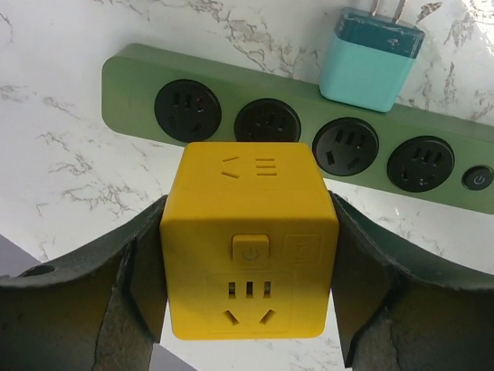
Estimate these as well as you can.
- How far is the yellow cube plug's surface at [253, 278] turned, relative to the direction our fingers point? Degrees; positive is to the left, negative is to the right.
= -3
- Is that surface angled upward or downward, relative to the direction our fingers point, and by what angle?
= Up by 27 degrees.
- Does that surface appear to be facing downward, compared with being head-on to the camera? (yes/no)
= Yes.
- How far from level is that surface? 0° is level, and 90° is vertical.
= 9 degrees.
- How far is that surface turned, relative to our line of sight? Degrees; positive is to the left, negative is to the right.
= -4
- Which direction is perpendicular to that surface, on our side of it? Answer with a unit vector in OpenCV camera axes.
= (0.03, 0.47, -0.88)
